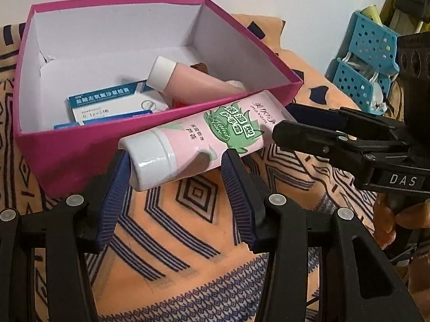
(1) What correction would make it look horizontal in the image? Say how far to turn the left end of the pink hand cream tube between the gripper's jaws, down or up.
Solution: Turn it 22° up
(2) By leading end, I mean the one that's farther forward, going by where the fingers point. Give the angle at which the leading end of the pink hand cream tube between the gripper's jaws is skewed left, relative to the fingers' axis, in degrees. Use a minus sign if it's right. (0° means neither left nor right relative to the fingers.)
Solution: -56
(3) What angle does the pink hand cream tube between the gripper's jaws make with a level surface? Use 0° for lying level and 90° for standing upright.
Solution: 3°
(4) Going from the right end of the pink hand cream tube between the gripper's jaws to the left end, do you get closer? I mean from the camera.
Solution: Yep
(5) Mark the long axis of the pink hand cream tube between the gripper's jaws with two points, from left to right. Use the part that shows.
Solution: (125, 169) and (287, 104)
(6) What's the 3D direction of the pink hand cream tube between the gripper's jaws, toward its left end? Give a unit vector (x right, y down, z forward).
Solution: [-0.74, 0.35, -0.58]
